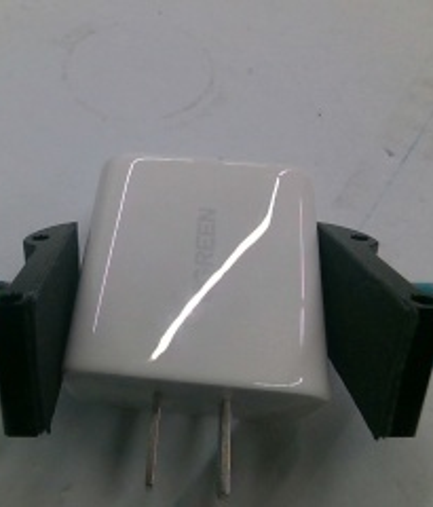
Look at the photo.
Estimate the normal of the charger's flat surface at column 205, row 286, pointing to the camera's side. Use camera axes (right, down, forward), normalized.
x=0.11, y=-0.43, z=-0.89
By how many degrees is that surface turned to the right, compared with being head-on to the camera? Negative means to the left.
6
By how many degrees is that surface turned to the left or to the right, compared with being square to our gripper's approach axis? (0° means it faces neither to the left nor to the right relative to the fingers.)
Left by 1°.
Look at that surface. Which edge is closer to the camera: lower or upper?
Lower.
